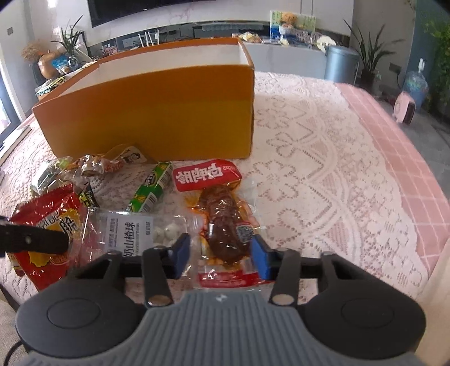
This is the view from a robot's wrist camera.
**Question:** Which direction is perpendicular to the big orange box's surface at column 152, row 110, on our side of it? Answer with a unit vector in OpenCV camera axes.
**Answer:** [-0.01, 0.73, -0.69]

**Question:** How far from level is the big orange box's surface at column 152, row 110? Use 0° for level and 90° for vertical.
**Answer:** 89 degrees.

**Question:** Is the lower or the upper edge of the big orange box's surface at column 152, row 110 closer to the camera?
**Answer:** Upper.

